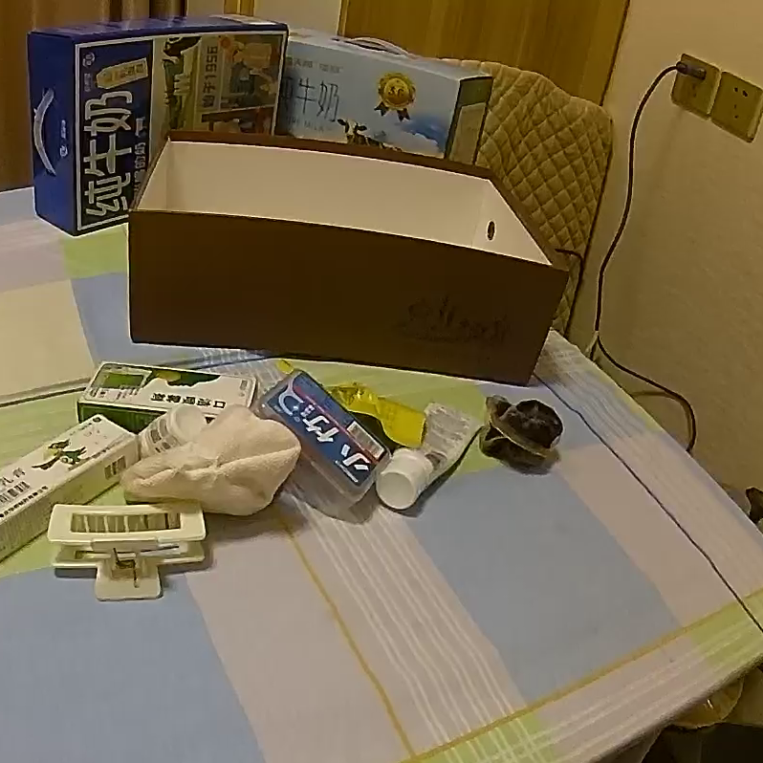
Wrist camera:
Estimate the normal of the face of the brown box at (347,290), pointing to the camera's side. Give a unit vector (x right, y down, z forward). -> [0.10, 0.59, -0.80]
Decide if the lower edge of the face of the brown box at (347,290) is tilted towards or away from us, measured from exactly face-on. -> away
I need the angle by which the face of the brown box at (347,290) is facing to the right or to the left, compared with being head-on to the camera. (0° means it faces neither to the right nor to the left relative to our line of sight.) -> 5 deg right
